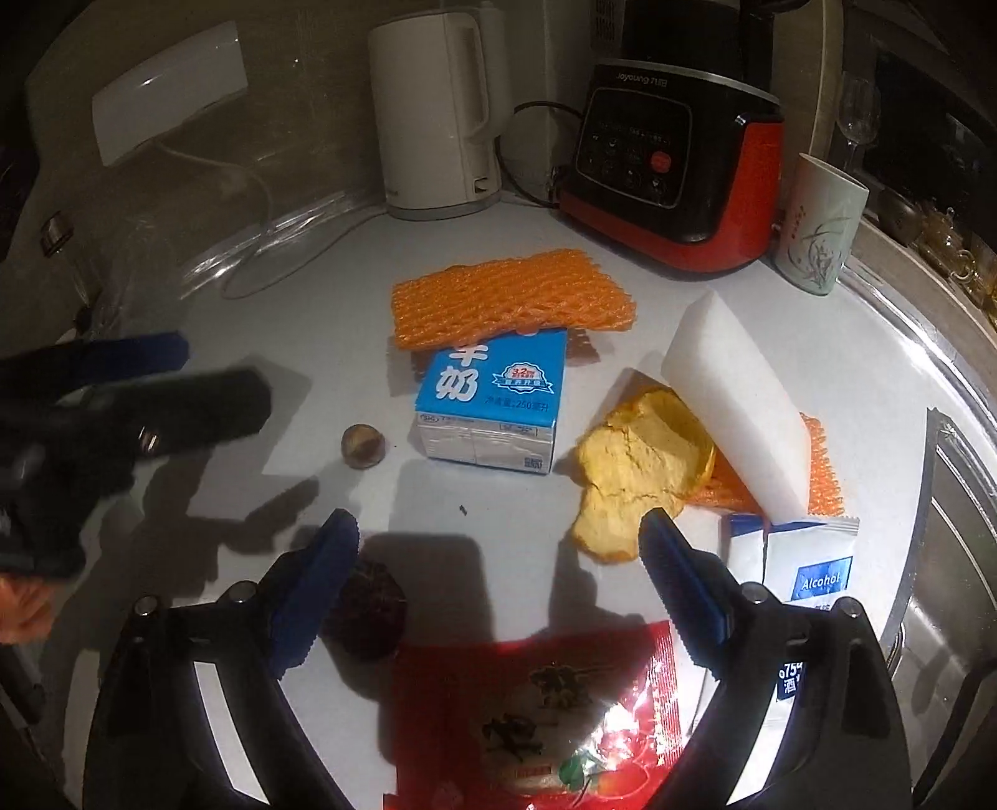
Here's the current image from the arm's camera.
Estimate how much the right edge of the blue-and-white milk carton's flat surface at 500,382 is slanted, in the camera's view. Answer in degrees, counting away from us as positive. -3
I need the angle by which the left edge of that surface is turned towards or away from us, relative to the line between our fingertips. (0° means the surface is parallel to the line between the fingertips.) Away by 3°
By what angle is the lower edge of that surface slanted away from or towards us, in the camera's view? Towards by 44°
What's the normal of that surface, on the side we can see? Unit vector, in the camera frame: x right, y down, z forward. (-0.04, -0.65, -0.76)
